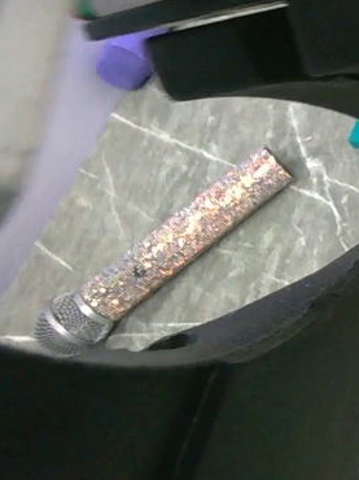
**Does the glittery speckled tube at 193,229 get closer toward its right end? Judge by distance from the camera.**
yes

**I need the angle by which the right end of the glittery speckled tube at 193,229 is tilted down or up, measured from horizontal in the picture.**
39 degrees up

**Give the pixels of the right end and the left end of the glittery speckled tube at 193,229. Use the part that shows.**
279,161 and 93,309

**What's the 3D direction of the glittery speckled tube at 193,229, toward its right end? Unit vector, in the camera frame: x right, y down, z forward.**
[0.72, -0.65, -0.23]

